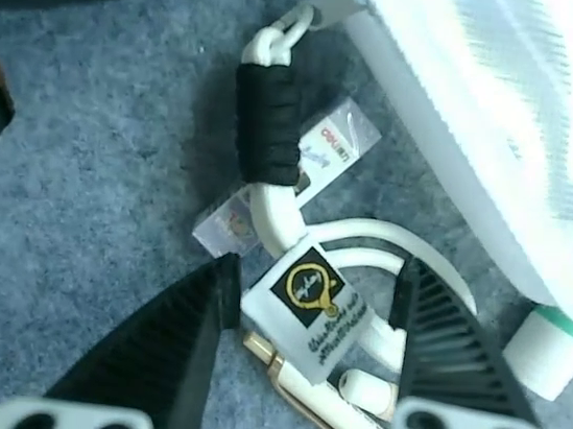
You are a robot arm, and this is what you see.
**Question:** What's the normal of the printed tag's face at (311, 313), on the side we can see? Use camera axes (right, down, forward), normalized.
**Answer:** [0.32, -0.03, -0.95]

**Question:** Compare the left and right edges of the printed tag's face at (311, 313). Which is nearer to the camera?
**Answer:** left

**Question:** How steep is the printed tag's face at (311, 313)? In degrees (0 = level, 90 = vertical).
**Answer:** 21°

